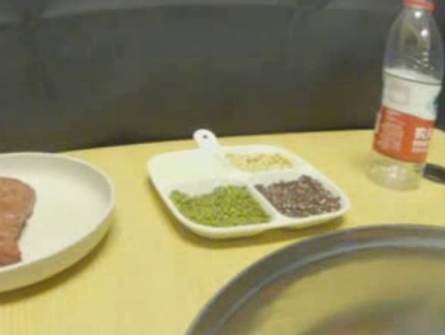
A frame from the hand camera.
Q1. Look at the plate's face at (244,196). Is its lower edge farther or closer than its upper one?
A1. Closer.

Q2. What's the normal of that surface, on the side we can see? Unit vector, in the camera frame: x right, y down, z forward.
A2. (0.01, -0.91, -0.42)

